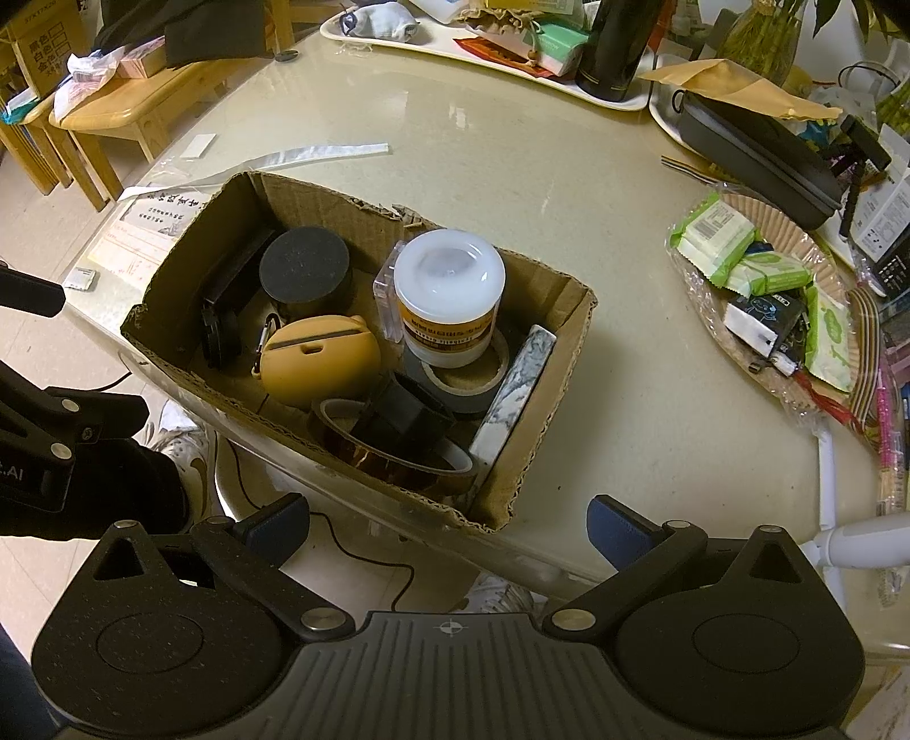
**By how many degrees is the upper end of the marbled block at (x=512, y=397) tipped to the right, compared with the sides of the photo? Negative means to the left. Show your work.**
Ends: upper (x=547, y=329); lower (x=477, y=464)
Result: 27

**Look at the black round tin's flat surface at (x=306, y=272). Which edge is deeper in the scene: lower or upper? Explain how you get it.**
Normal (right, down, forward): x=0.14, y=-0.32, z=-0.94
Result: upper

